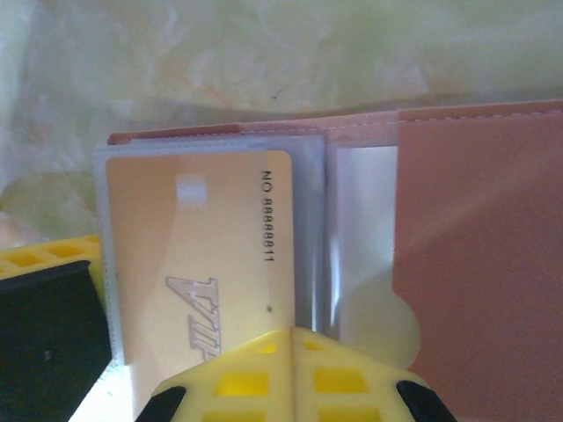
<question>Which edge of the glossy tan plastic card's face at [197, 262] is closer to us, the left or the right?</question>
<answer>The right edge.</answer>
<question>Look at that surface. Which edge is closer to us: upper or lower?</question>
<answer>The upper edge.</answer>
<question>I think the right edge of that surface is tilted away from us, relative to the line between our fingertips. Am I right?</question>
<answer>No.</answer>
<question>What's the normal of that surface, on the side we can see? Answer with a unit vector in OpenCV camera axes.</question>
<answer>[-0.27, 0.17, -0.95]</answer>
